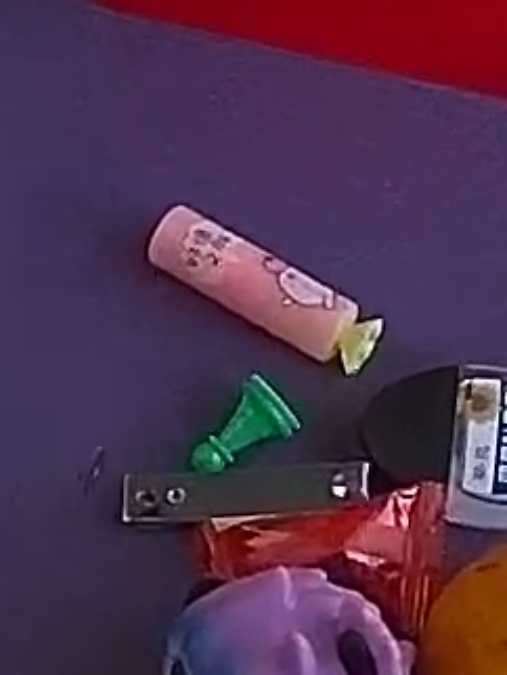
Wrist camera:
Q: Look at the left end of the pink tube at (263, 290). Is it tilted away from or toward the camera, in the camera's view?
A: Away from the camera.
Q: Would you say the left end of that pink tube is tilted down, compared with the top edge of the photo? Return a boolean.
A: False
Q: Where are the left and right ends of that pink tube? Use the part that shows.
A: (156, 227) and (370, 353)
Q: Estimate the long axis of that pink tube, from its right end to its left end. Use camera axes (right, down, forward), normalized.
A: [-0.85, -0.50, 0.18]
